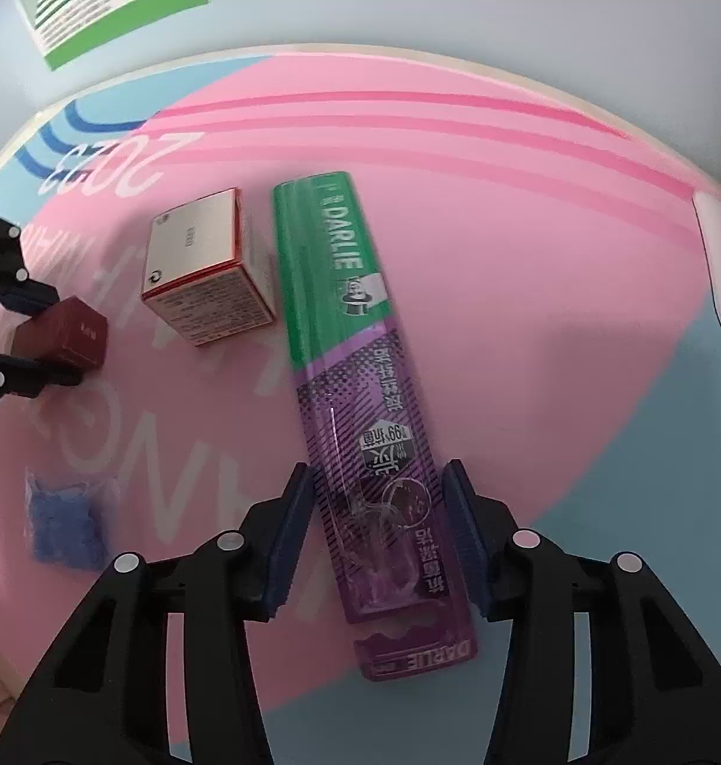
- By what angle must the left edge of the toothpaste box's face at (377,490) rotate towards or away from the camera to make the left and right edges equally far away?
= Turn it 4 degrees towards the camera.
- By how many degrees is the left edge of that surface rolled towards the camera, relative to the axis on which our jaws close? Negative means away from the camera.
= -4
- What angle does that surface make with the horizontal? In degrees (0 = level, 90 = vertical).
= 3 degrees.
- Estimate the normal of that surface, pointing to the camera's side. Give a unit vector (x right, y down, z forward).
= [-0.11, -0.33, -0.94]
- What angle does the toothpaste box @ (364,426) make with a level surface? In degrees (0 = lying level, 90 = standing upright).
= 3 degrees.
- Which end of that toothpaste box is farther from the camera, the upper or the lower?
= Upper.
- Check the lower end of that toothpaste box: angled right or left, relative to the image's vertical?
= Right.
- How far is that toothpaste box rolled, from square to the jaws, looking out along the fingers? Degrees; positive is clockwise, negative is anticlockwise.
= -16
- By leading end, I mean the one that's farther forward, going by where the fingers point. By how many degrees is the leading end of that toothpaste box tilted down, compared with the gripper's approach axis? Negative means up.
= -56
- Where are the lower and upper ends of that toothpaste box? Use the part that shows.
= (425,672) and (310,176)
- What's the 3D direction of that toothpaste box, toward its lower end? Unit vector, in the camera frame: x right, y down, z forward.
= [0.21, 0.92, -0.34]
